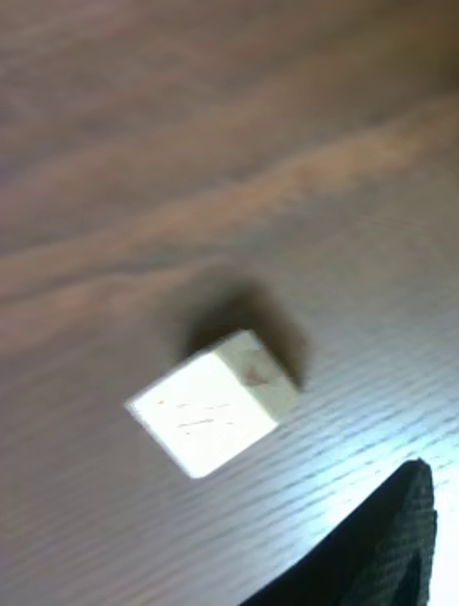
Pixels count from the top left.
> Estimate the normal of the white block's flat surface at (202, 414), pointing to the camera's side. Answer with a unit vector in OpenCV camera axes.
(-0.38, 0.17, -0.91)
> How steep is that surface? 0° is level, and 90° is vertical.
1°
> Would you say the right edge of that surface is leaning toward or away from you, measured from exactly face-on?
Toward
